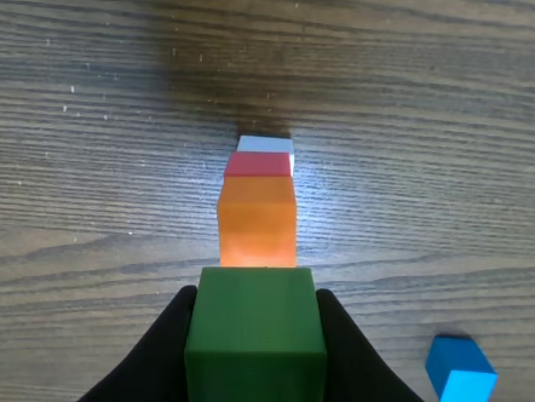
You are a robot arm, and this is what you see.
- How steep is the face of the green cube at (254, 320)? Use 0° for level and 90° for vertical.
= 80 degrees
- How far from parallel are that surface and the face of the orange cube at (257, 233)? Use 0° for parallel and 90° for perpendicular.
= 73 degrees
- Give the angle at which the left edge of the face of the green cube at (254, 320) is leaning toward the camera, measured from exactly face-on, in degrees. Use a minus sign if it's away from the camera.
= 1
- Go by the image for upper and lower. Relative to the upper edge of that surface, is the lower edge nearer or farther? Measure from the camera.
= Nearer
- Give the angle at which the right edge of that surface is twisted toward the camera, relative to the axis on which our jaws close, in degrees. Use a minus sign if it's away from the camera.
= 0
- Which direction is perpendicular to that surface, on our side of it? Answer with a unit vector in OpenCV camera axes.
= x=0.04, y=-0.85, z=-0.53
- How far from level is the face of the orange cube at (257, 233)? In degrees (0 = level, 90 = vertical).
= 8 degrees
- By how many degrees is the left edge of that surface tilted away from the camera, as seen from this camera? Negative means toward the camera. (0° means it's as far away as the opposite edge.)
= 5
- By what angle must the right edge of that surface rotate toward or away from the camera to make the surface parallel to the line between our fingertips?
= Turn it away from the camera by 4 degrees
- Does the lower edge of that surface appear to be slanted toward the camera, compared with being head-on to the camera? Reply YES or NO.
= NO
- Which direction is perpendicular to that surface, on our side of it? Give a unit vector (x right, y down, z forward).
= x=-0.05, y=0.26, z=-0.96
